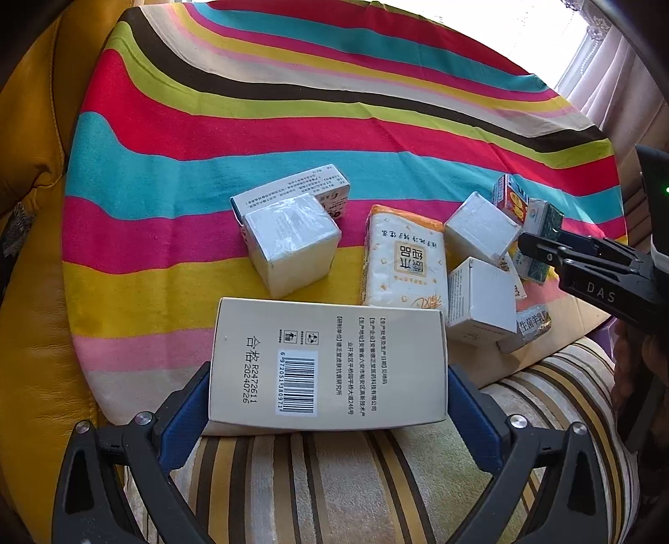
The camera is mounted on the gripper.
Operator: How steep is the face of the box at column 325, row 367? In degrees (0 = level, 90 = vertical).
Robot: 1 degree
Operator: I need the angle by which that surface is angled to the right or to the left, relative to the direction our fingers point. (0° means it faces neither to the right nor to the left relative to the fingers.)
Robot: Right by 8 degrees
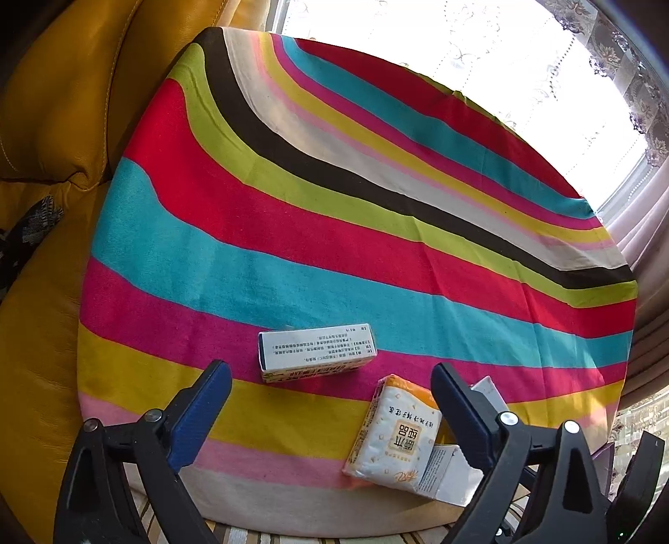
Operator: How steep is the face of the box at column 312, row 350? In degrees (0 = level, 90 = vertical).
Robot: 1 degree
